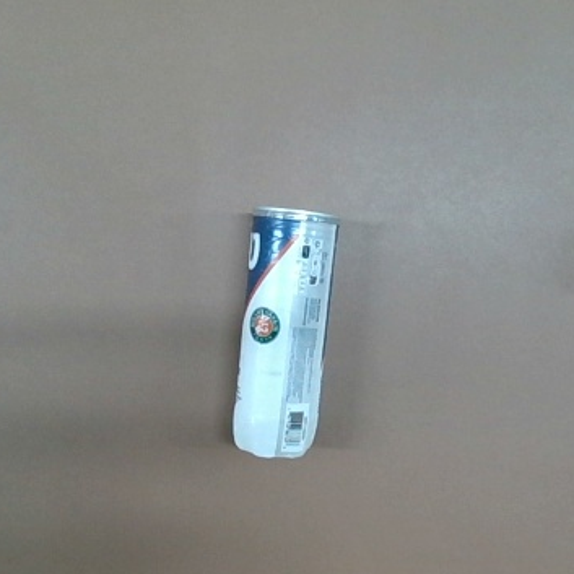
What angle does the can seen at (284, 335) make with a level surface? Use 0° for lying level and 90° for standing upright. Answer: 1°
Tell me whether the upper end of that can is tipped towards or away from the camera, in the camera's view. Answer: Towards
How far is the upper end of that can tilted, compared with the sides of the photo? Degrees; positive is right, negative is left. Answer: 6
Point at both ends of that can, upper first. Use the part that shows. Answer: (297, 209) and (272, 458)
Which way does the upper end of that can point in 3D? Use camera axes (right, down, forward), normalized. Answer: (0.10, -0.99, -0.09)
